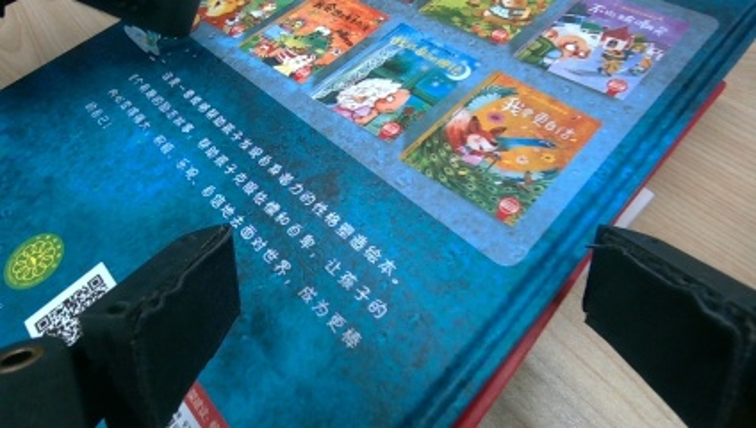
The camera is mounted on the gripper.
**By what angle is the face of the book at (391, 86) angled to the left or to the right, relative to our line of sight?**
Left by 7°

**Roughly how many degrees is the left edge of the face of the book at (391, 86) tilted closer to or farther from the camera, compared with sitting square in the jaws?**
Farther by 7°

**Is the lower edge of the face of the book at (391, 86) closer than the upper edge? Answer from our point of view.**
Yes

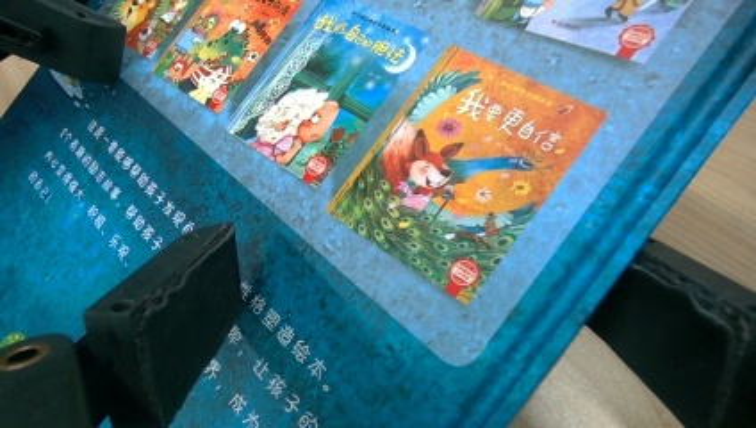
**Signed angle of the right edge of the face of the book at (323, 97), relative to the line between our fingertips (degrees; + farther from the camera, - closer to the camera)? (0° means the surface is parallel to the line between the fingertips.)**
-21

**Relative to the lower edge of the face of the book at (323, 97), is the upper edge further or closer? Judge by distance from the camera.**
Further

